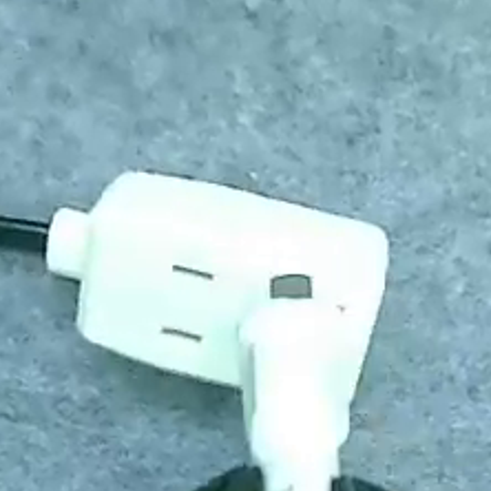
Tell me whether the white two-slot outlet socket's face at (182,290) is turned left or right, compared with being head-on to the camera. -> Left
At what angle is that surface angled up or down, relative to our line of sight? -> 24 deg down
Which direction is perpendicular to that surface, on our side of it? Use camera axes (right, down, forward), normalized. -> [-0.15, 0.36, -0.92]
